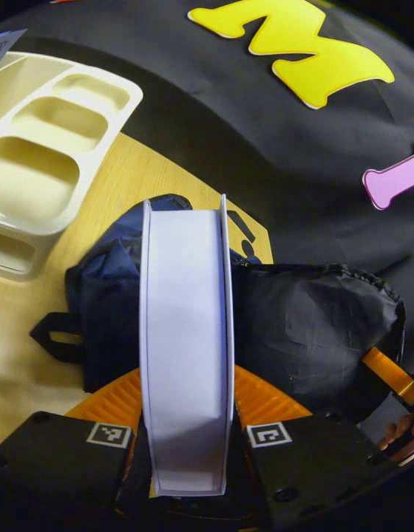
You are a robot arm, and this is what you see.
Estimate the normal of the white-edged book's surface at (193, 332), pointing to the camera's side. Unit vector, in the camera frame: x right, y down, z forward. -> [0.05, -0.29, -0.96]
